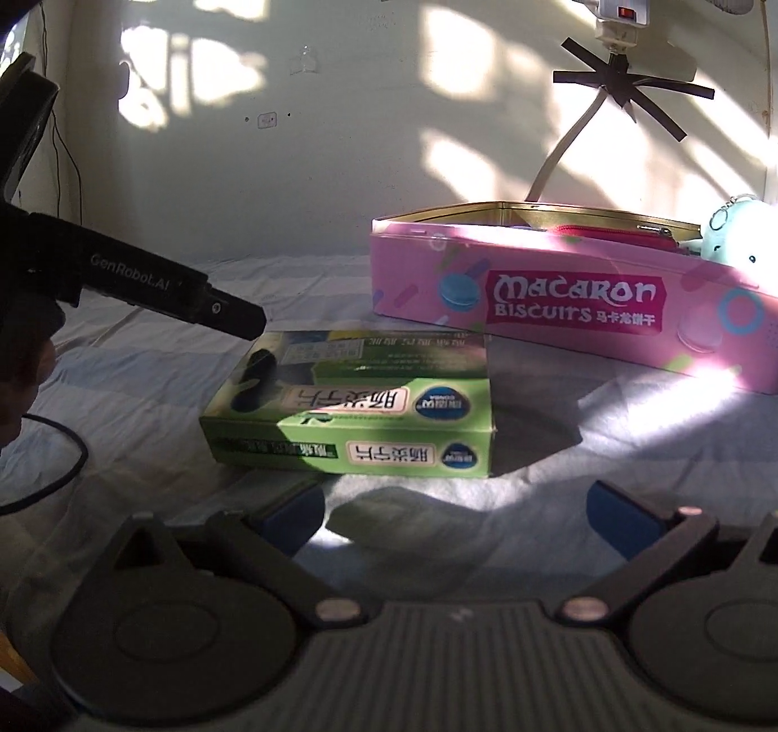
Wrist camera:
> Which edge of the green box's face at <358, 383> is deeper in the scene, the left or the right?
left
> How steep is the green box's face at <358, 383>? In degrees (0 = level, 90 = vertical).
4°
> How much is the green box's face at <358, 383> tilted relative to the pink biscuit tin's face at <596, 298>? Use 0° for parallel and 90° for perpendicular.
84°
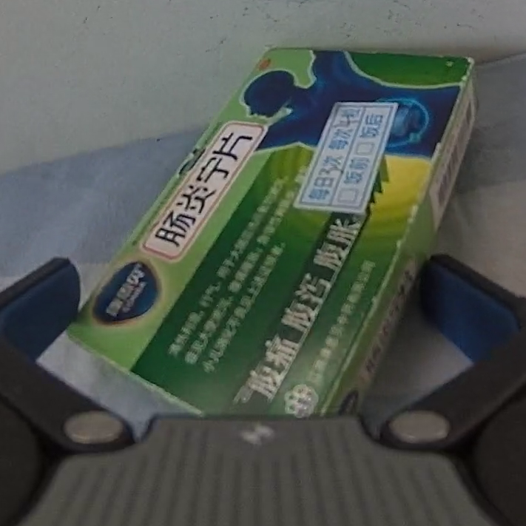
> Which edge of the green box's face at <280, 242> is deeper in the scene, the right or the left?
left
